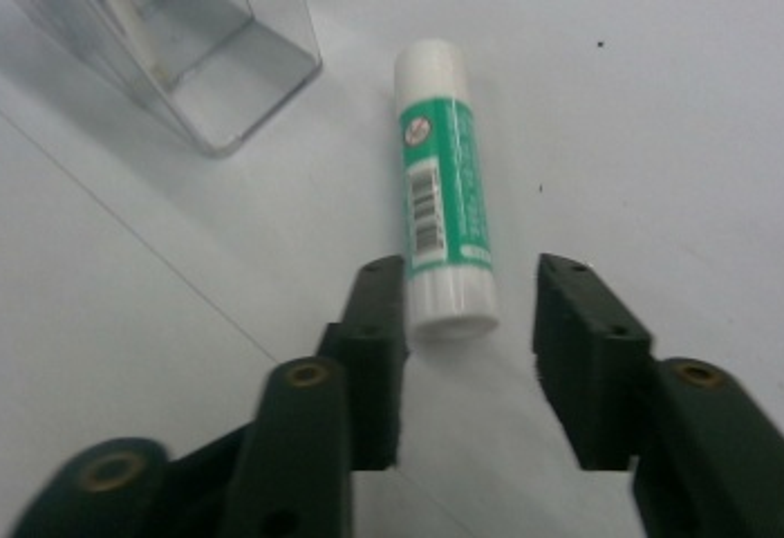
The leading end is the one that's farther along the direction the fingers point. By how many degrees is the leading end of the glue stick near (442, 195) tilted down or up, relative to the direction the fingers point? up by 55°
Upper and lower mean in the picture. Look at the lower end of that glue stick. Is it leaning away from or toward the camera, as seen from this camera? toward
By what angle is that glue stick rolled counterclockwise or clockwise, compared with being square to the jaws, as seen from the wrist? counterclockwise by 6°
